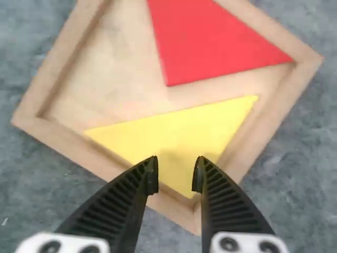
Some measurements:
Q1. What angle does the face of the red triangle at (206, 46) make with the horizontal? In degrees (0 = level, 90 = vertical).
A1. 2°

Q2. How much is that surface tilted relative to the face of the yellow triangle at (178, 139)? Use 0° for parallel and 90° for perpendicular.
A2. 2°

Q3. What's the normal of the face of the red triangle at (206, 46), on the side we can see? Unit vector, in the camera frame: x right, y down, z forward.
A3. [-0.04, 0.12, -0.99]

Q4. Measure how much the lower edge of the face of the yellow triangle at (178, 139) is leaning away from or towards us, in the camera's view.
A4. 8° away

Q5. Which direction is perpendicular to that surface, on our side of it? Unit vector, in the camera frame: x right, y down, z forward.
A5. [-0.03, 0.08, -1.00]

